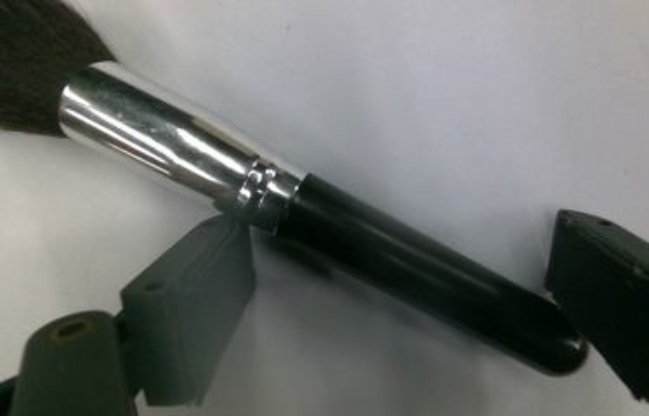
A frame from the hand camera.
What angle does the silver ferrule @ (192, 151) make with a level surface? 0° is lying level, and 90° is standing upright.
0°.
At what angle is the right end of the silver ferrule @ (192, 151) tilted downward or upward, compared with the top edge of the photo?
Downward by 27°.
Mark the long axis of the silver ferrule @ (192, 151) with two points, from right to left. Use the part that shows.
(291, 201) and (66, 86)
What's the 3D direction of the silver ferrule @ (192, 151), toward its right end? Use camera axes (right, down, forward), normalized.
x=0.89, y=0.46, z=-0.06
